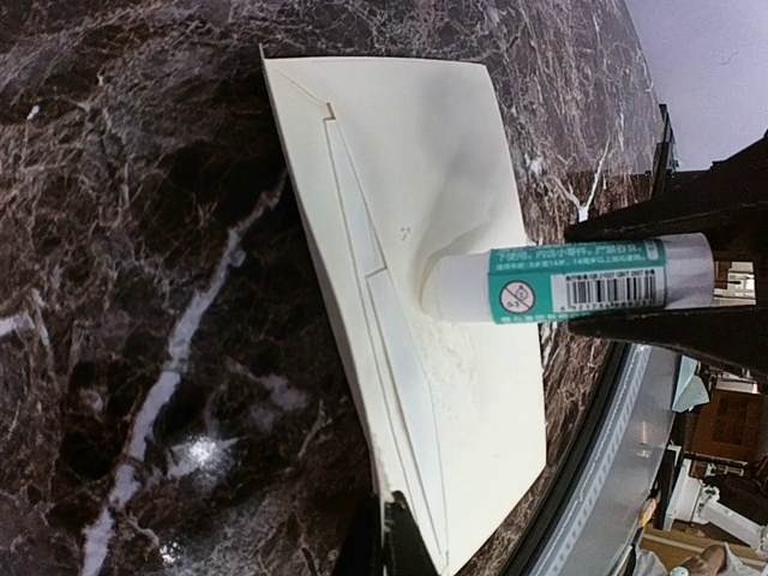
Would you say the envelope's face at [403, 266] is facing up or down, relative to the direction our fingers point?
Up
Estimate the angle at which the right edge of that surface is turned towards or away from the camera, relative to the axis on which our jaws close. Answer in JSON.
{"direction": "away", "degrees": 42}
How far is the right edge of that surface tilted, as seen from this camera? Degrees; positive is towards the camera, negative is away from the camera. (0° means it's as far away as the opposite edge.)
-45
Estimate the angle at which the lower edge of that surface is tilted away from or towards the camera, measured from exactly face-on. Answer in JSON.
{"direction": "none", "degrees": 0}
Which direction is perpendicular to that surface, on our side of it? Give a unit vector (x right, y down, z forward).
[0.67, 0.04, -0.74]
